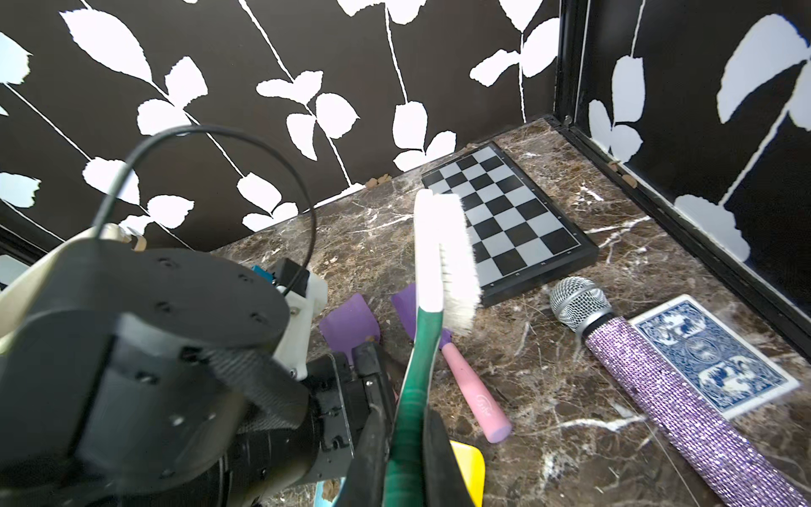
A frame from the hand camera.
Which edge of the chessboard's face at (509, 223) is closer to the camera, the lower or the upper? the lower edge
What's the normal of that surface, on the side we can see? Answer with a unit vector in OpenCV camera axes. x=-0.31, y=-0.63, z=-0.71
